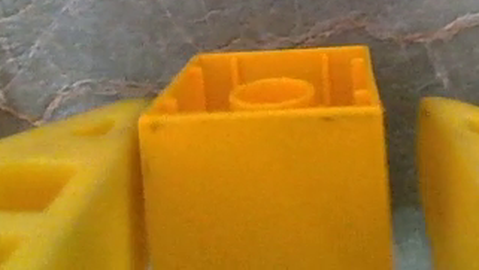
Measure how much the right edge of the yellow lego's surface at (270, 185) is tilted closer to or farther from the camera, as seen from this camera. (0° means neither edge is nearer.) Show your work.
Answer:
Normal (right, down, forward): x=-0.15, y=0.37, z=-0.92
Result: 7 deg closer to the camera
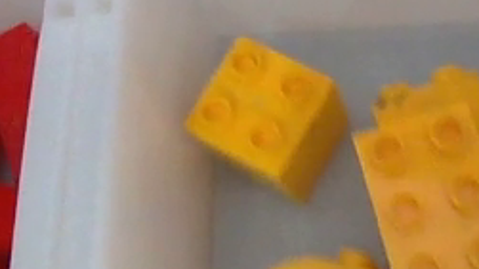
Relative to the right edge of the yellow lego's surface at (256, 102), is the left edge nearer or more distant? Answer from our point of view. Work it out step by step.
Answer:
Normal (right, down, forward): x=-0.26, y=-0.26, z=-0.93
Result: More distant
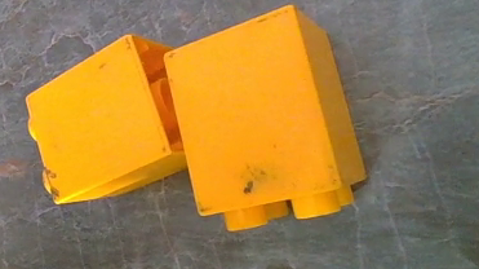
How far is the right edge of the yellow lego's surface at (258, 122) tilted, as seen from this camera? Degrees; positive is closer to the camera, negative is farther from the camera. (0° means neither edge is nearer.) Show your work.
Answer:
Normal (right, down, forward): x=-0.36, y=-0.01, z=-0.93
Result: 19
